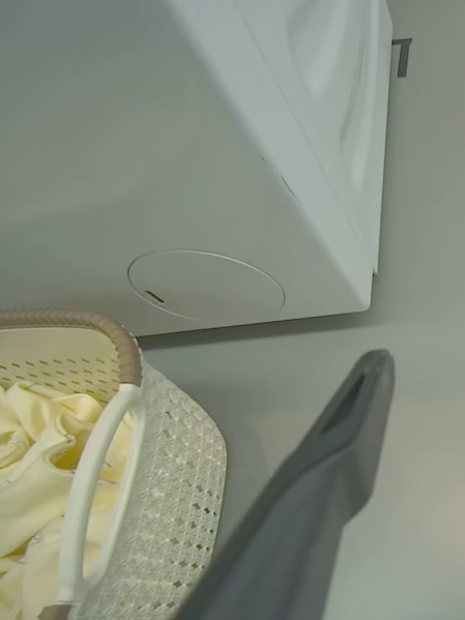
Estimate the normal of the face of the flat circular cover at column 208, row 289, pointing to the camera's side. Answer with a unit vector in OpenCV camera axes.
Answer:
[-0.14, 0.87, -0.47]
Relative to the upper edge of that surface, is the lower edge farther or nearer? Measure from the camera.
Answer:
farther
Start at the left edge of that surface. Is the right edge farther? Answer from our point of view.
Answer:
nope
